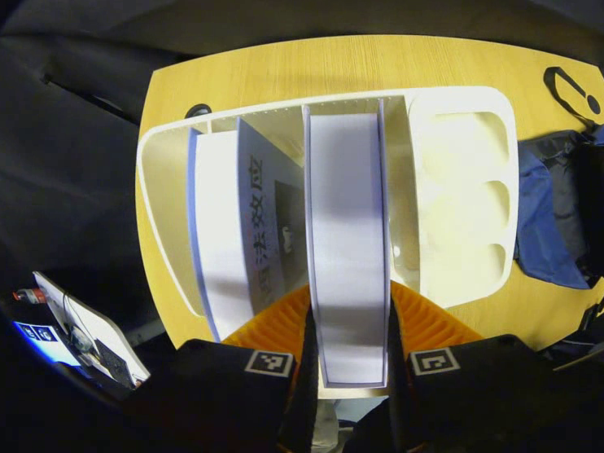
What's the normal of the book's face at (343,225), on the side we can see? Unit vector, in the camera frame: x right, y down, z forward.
(-0.17, 0.14, -0.98)
